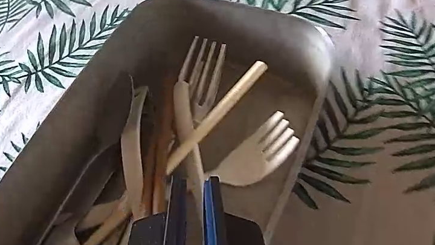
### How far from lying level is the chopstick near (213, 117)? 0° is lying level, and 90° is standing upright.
13 degrees

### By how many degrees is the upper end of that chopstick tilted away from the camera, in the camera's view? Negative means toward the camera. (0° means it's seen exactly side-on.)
9

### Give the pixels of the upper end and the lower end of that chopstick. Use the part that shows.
(264, 62) and (162, 172)

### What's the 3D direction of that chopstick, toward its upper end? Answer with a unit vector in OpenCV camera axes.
[0.67, -0.73, 0.15]

